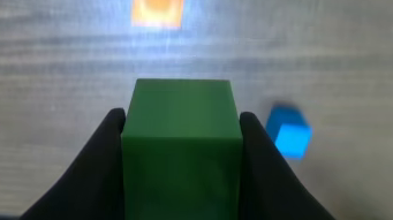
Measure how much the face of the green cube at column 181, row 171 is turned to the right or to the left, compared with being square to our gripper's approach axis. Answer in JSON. {"direction": "right", "degrees": 1}
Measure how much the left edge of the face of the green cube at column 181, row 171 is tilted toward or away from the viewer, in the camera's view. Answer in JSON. {"direction": "toward", "degrees": 1}
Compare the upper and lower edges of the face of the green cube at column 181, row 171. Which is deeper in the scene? lower
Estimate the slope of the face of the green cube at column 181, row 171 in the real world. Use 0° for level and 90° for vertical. 9°
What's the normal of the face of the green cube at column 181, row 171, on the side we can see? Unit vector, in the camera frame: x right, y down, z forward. (0.05, 0.44, -0.90)
